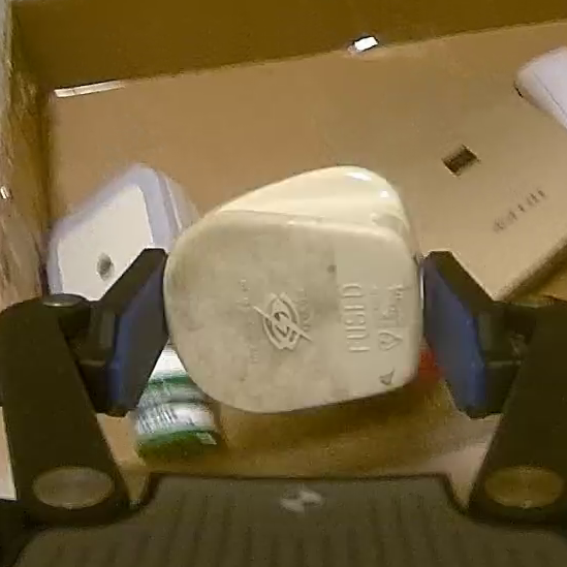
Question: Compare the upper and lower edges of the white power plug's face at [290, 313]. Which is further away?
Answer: lower

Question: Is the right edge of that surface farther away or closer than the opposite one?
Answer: closer

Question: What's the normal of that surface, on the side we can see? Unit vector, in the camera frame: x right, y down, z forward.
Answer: (-0.16, 0.38, -0.91)

